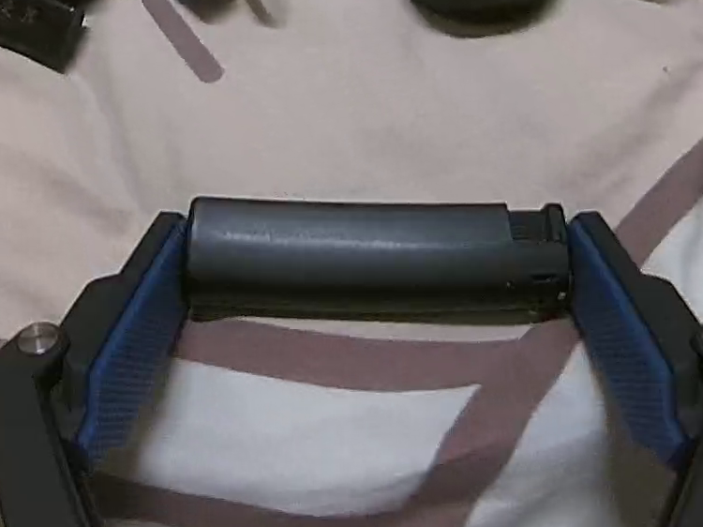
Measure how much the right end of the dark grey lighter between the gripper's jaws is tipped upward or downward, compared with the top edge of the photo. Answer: downward by 3 degrees
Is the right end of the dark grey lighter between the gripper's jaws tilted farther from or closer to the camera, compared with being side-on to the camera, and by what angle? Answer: farther from the camera by 3 degrees
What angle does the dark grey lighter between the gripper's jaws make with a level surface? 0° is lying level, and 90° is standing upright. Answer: 2 degrees
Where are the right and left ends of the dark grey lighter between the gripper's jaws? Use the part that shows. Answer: (x=570, y=268) and (x=184, y=250)
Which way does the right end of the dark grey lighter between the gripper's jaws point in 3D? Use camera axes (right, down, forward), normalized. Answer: (1.00, 0.06, 0.01)
